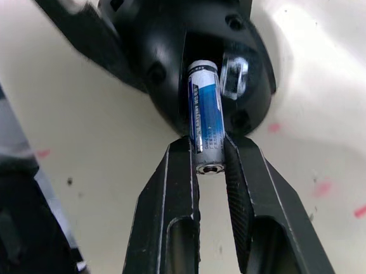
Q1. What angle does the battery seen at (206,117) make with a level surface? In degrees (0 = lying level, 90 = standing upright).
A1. 19 degrees.

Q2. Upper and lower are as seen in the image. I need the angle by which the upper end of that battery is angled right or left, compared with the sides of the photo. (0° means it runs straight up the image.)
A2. Left by 4 degrees.

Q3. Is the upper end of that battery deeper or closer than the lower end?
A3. Deeper.

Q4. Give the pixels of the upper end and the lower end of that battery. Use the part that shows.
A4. (202,60) and (210,173)

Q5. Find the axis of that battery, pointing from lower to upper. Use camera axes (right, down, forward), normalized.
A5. (-0.02, -0.91, 0.41)

